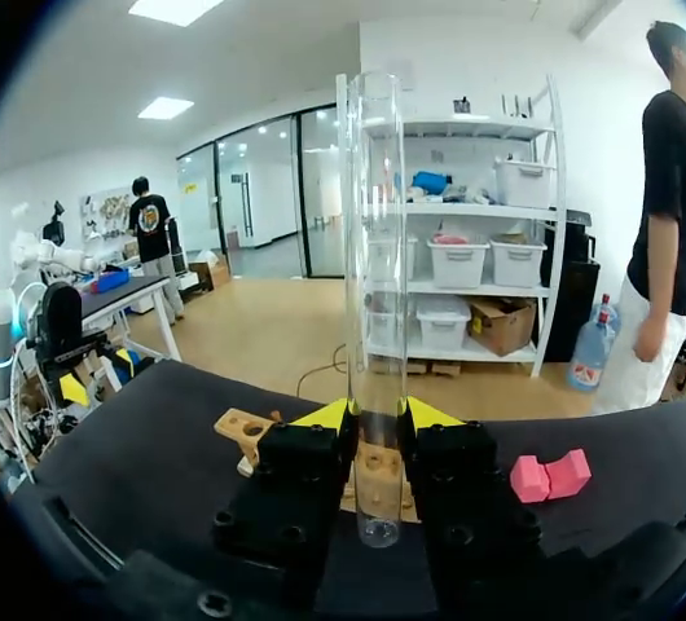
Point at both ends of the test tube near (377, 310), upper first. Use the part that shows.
(377, 72) and (382, 546)
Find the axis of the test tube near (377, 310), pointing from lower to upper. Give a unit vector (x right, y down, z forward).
x=-0.01, y=-1.00, z=-0.01
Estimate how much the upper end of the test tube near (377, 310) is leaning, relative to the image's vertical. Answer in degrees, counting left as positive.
1
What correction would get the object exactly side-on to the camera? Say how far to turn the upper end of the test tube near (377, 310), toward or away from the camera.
turn it away from the camera by 2 degrees
